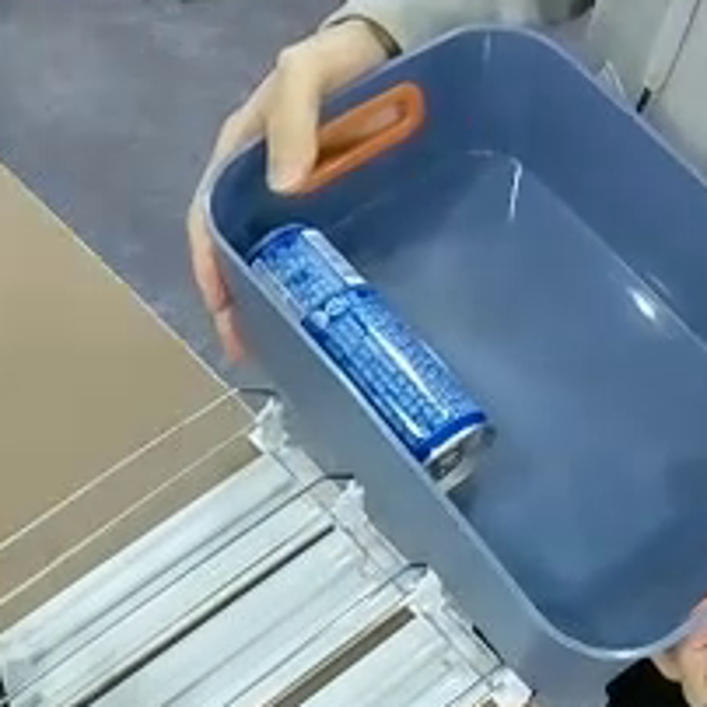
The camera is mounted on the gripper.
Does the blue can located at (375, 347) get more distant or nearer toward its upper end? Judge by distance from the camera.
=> more distant
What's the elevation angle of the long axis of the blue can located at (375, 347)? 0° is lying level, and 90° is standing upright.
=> 3 degrees
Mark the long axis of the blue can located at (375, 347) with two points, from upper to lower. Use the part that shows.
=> (270, 233) and (477, 463)
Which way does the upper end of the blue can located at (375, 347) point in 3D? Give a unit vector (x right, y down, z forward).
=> x=-0.61, y=-0.69, z=0.39
